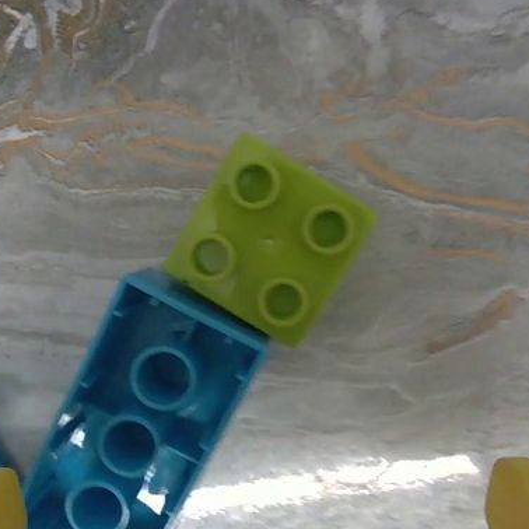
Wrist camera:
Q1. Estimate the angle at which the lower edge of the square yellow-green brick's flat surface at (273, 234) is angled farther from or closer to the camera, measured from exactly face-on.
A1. 2 deg farther

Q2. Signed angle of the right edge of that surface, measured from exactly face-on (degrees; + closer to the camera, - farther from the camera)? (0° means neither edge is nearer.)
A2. 2

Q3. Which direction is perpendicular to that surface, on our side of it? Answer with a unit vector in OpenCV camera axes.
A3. x=-0.05, y=0.08, z=-1.00

